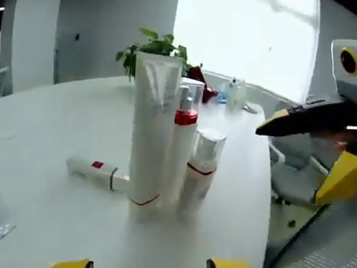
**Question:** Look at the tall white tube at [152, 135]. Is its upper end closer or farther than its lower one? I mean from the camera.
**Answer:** closer

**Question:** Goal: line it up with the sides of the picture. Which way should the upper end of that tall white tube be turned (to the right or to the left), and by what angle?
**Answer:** turn it 6° left

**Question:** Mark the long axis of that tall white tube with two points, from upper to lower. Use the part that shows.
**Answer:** [161, 54] and [143, 217]

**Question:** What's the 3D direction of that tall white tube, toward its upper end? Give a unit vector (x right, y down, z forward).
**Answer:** x=0.17, y=-0.92, z=-0.35

